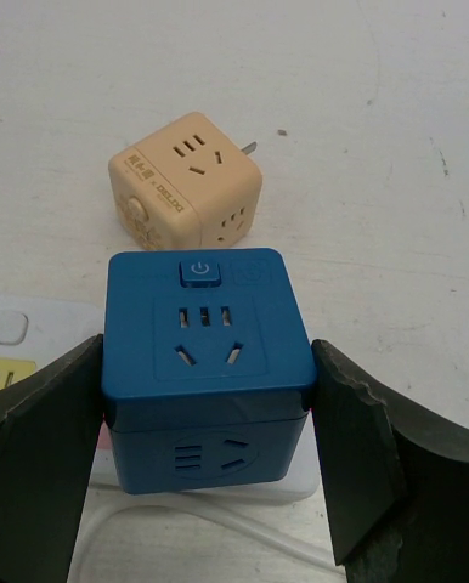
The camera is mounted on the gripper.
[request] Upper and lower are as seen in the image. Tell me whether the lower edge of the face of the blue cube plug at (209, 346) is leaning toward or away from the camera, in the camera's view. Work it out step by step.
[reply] Normal (right, down, forward): [0.08, -0.68, -0.73]
Result: toward
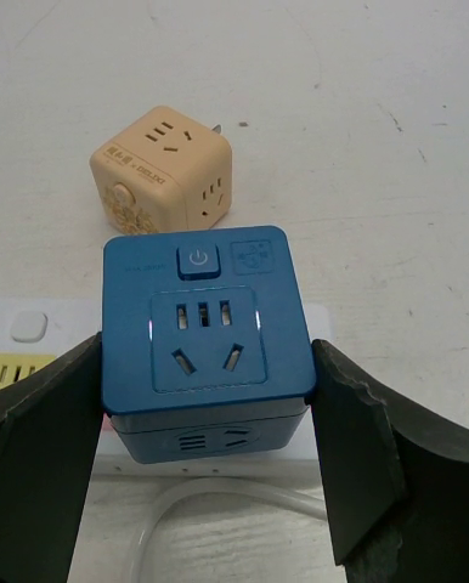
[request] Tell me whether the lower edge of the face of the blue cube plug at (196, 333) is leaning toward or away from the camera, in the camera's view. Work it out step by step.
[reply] Normal (right, down, forward): [0.05, -0.51, -0.86]
Result: toward
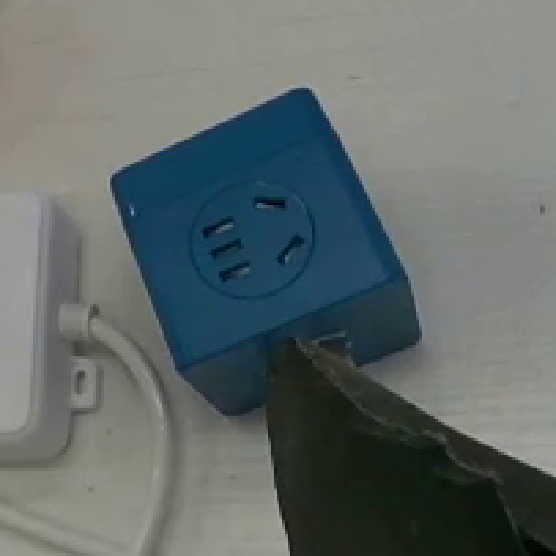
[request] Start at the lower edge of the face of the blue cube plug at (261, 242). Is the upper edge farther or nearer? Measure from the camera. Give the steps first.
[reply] Normal (right, down, forward): [-0.16, -0.31, -0.94]
Result: farther
